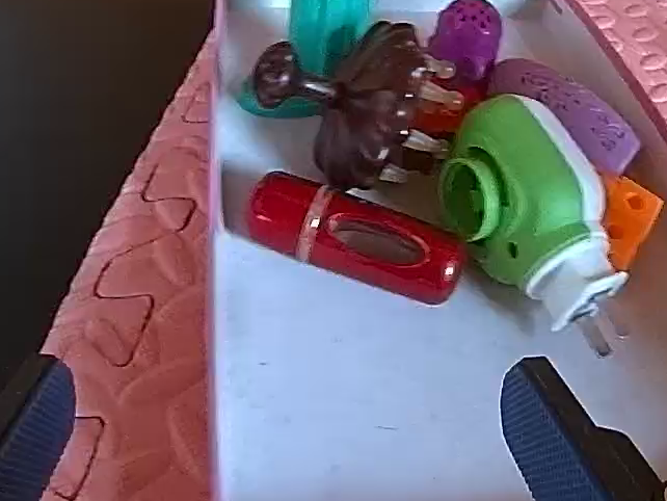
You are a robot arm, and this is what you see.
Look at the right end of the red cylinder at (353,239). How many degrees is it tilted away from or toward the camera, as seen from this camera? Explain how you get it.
Ends: right (461,277); left (246,200)
Axis, left to right (right, down, forward): (0.94, 0.34, -0.07)
Result: 3 degrees toward
